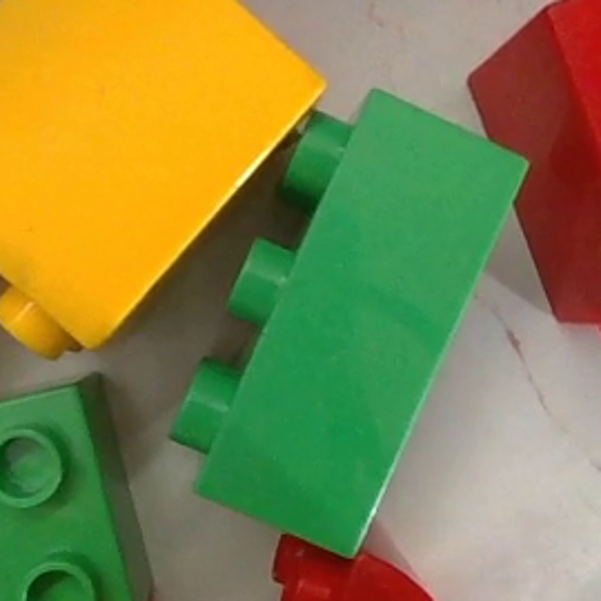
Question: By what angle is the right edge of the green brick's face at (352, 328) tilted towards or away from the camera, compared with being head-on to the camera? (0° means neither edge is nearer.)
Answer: away by 9°

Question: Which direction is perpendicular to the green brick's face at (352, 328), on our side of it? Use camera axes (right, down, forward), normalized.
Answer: [0.09, 0.00, -1.00]

